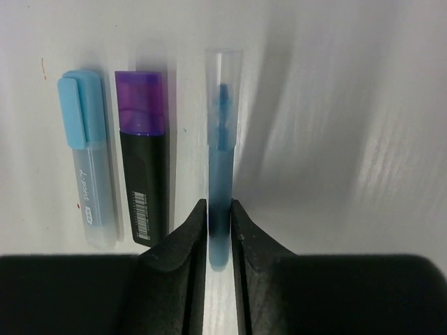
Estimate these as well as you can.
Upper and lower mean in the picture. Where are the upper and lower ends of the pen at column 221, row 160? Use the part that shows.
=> column 224, row 49 and column 218, row 270
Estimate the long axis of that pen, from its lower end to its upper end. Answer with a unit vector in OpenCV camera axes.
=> [0.03, -0.99, -0.14]
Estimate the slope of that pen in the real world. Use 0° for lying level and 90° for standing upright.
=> 9°.
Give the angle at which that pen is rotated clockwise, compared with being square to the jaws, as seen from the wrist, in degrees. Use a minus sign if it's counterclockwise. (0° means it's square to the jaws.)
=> 3
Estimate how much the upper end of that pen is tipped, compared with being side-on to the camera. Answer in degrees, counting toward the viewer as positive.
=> 8
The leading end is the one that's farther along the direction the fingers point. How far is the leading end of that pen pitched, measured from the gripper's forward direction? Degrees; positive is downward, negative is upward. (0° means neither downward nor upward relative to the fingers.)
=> -49
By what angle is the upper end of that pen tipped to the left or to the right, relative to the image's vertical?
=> 2° right.
